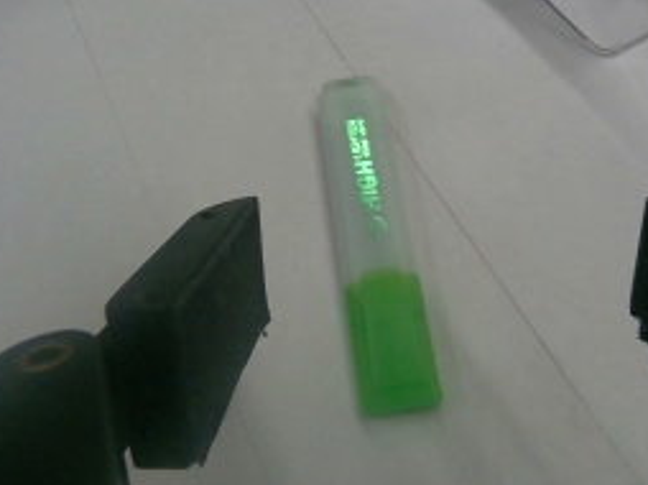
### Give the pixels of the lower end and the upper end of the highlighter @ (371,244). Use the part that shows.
(401,415) and (342,79)

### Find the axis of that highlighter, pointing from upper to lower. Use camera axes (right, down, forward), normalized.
[0.11, 0.85, -0.51]

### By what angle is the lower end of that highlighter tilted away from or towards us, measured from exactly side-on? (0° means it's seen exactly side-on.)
33 degrees towards

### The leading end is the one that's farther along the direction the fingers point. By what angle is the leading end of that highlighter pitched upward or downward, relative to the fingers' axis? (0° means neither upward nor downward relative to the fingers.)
38 degrees up

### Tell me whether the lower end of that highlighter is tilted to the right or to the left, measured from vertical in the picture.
right

